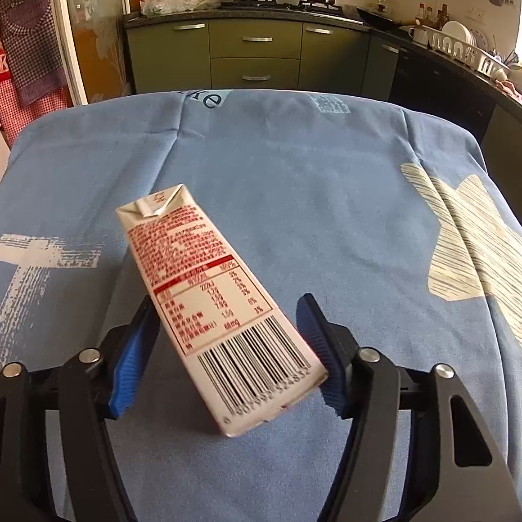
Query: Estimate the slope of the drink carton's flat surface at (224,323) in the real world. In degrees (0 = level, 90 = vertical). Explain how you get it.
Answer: Normal (right, down, forward): x=0.08, y=-0.58, z=-0.81
Up: x=0.08, y=-0.56, z=-0.82
Result: 1°
